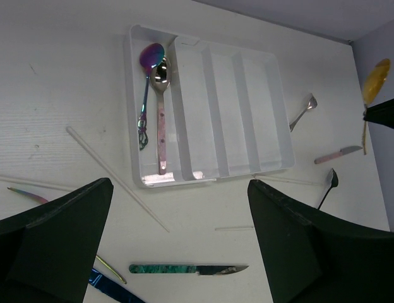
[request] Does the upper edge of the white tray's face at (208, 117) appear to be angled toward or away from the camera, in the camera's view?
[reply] Away
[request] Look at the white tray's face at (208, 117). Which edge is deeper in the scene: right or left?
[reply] Right
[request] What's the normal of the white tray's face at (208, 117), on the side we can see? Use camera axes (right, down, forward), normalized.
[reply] (0.50, -0.15, -0.85)
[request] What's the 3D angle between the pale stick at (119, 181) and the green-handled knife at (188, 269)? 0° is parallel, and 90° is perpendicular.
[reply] 35 degrees
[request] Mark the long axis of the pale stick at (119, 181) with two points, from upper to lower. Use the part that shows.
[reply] (67, 127) and (169, 232)
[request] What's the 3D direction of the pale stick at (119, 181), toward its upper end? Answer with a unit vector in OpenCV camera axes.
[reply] (-0.63, -0.74, -0.23)
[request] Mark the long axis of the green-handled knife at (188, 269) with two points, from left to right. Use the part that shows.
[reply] (129, 268) and (248, 270)
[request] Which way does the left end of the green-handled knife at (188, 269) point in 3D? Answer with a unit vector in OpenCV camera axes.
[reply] (-0.84, -0.24, -0.48)
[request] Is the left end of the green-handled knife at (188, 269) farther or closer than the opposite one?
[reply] Closer
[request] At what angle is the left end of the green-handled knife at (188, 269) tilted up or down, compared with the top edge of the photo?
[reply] Up by 1 degree
